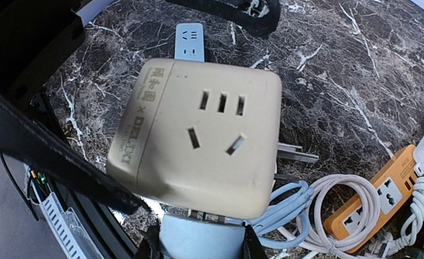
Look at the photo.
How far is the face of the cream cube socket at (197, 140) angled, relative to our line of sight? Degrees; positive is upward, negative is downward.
20
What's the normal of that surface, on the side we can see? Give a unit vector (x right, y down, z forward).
(-0.06, -0.38, -0.92)
